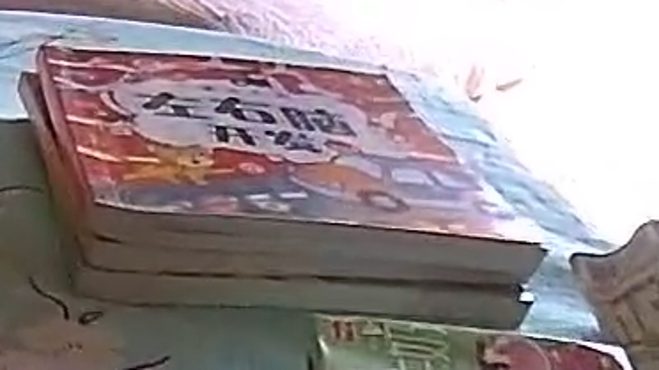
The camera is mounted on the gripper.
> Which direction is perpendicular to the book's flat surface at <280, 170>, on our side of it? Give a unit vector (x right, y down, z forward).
x=0.25, y=-0.90, z=-0.36
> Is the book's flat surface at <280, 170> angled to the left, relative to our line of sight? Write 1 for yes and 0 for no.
0
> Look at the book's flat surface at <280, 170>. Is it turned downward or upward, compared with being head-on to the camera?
Upward
